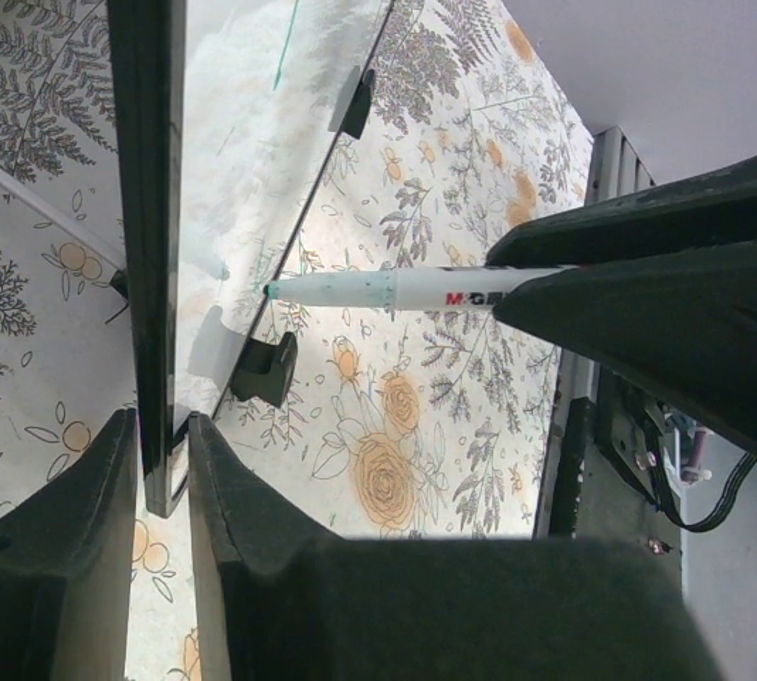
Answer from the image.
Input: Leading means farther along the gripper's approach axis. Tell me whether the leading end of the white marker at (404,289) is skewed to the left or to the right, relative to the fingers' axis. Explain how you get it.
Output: Ends: left (265,294); right (566,282)
Axis, right to left (right, down, forward): [-0.99, 0.01, 0.14]
Fingers: [-0.21, -0.76, 0.62]
Result: to the left
